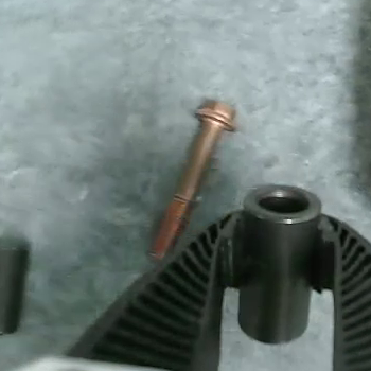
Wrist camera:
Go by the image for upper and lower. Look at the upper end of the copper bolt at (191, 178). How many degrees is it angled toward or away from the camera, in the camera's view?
away by 7°
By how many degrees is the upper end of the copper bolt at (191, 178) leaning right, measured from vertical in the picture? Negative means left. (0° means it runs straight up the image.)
21
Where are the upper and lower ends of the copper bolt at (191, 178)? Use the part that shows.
(221, 102) and (159, 259)
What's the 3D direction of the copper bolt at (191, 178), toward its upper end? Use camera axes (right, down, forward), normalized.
(0.35, -0.93, 0.10)
